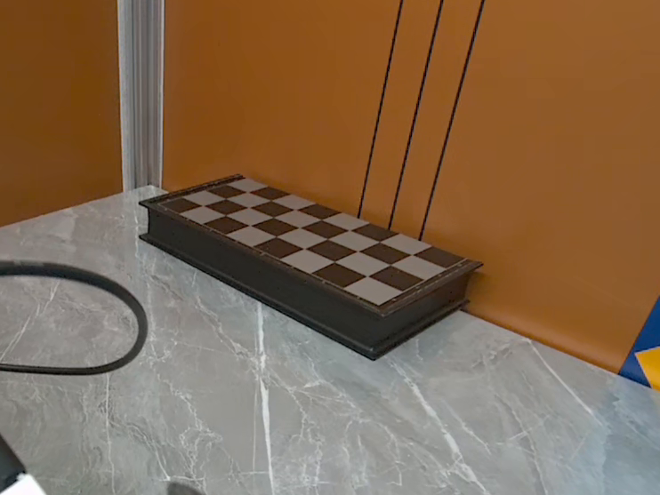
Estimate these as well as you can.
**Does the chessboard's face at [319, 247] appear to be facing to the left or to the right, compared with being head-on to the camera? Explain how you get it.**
Normal (right, down, forward): (0.14, -0.92, -0.37)
Result: to the right

